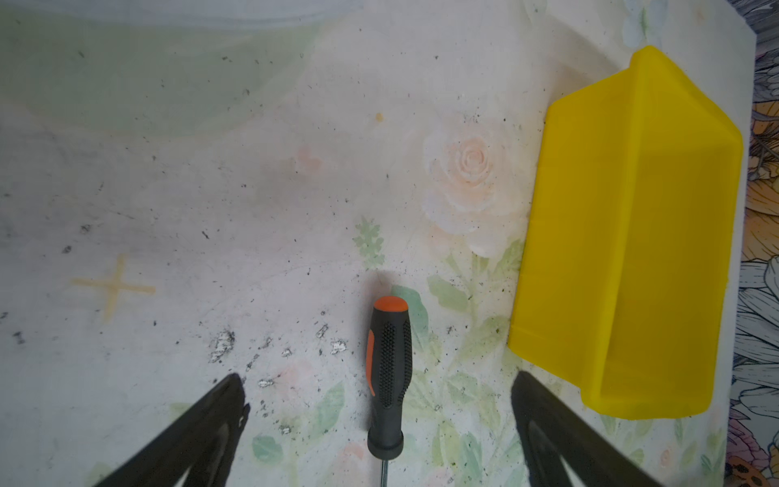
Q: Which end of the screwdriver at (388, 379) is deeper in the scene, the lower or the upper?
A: the lower end
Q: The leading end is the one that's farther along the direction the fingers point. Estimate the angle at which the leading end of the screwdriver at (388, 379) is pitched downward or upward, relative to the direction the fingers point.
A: upward by 69 degrees
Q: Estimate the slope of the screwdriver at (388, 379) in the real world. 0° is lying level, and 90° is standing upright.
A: 5 degrees
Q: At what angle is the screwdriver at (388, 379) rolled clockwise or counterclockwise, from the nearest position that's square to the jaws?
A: clockwise by 3 degrees
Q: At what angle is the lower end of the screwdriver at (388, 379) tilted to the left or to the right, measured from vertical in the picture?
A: to the left by 3 degrees
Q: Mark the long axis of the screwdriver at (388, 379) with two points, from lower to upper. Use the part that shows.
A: (382, 486) and (392, 296)
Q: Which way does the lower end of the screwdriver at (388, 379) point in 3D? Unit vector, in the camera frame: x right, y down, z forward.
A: [-0.05, 0.99, 0.12]
